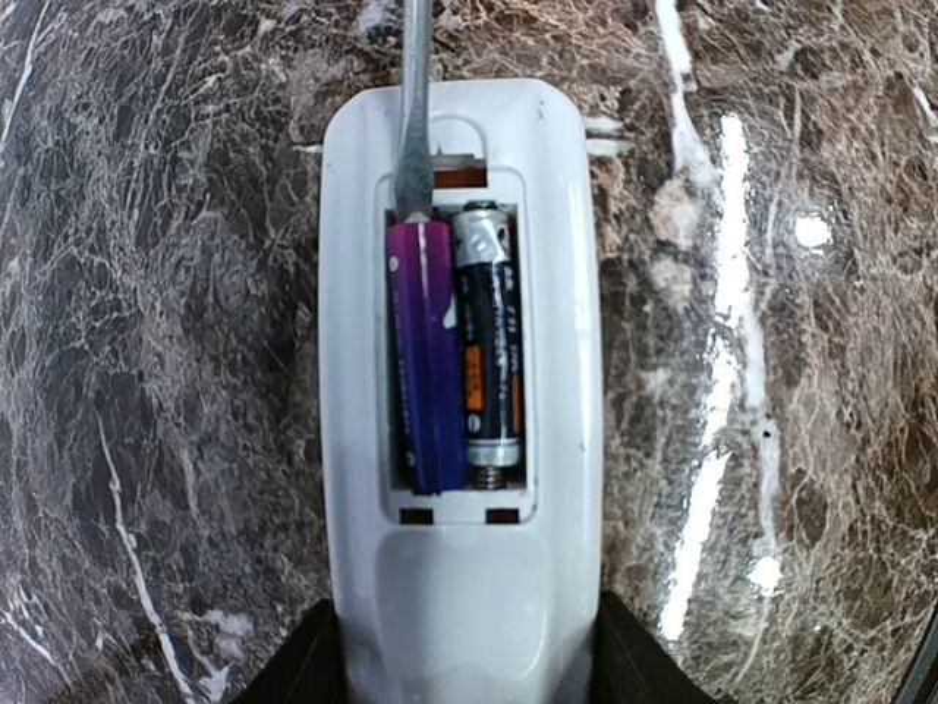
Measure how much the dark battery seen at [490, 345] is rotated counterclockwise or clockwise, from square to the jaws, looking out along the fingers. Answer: CCW by 2 degrees
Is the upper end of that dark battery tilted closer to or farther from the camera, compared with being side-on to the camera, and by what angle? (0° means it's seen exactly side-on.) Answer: farther by 2 degrees
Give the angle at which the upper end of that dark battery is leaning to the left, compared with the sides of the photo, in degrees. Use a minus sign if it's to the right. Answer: 3
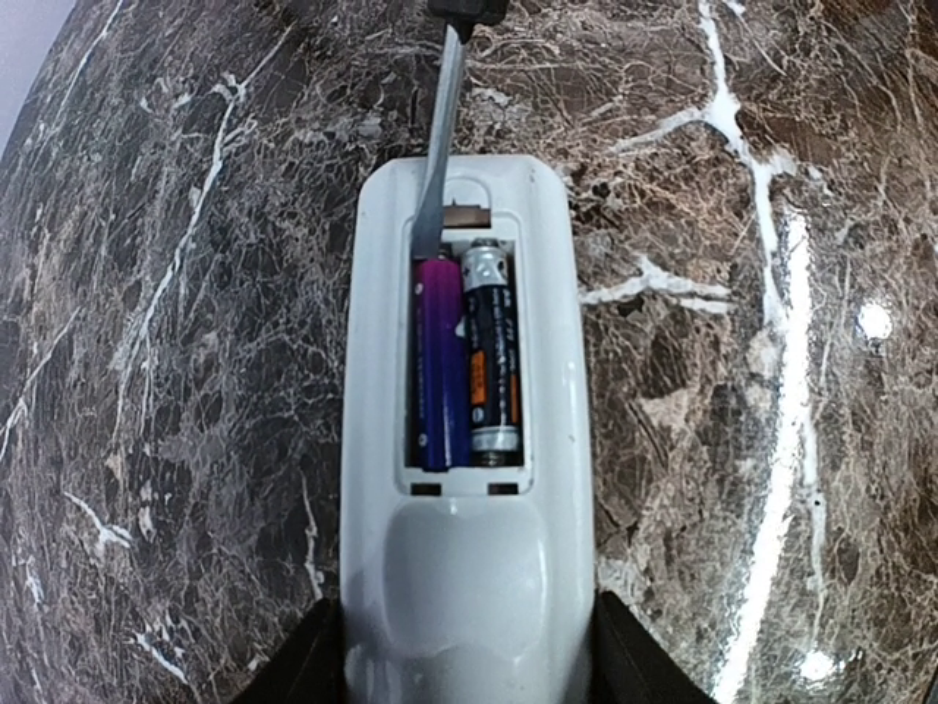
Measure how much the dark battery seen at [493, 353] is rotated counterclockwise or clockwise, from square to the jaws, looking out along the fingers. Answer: CCW by 1 degree
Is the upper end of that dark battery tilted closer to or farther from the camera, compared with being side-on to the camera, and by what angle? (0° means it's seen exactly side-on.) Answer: farther by 17 degrees
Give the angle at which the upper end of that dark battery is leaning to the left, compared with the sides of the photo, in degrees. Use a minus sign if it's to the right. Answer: 3
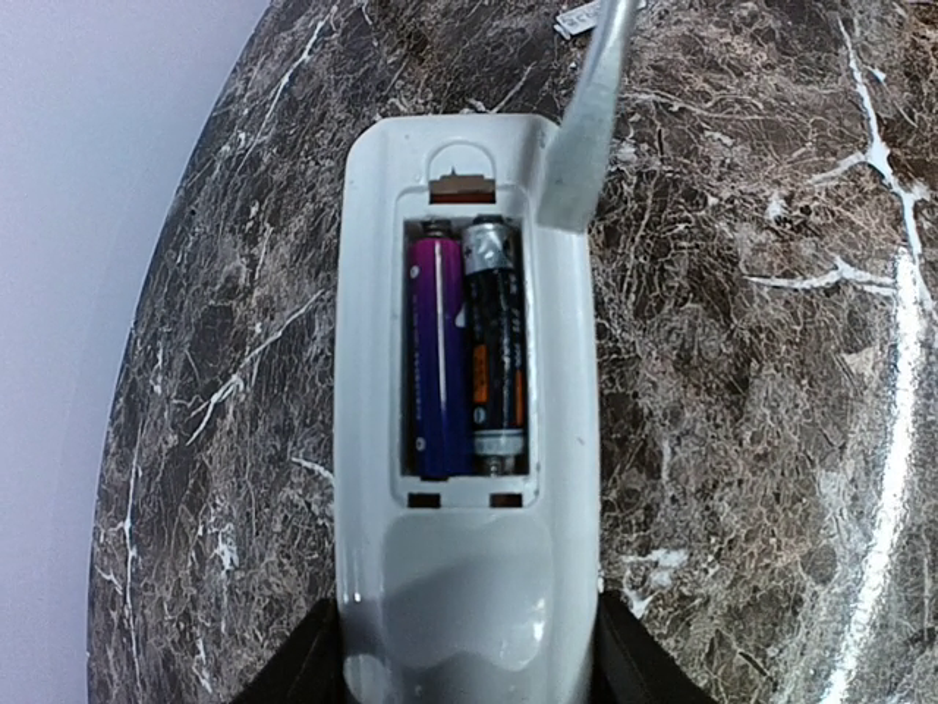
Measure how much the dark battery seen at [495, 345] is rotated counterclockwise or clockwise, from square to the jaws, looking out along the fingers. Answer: CCW by 2 degrees
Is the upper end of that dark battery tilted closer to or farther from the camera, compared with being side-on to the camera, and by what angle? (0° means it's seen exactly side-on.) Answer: farther by 10 degrees
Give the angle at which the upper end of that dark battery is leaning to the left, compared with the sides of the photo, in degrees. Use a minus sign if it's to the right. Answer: 3
